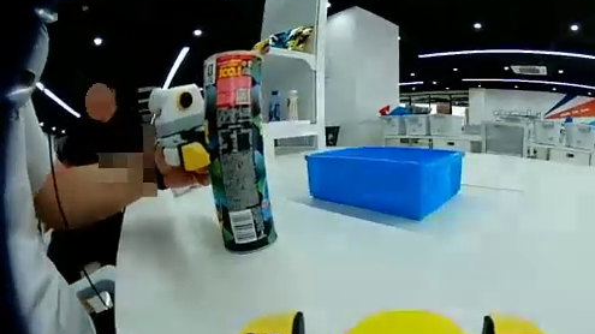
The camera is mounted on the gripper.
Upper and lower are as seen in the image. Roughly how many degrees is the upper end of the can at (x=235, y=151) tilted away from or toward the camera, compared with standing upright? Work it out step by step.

Ends: upper (x=233, y=51); lower (x=253, y=250)
Axis, lower to upper (right, down, forward): x=-0.11, y=-0.98, z=-0.15
Up: x=-0.10, y=-0.98, z=-0.15
Result: 0 degrees

